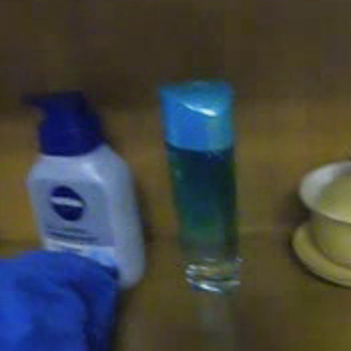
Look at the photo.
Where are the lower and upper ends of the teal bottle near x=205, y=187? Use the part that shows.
x=214, y=294 and x=195, y=81
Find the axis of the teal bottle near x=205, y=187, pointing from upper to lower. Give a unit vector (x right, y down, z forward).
x=0.09, y=0.87, z=0.49
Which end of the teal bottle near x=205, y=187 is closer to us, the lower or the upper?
The upper end.
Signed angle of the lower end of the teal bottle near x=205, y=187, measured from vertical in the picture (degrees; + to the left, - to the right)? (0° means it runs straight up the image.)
-5
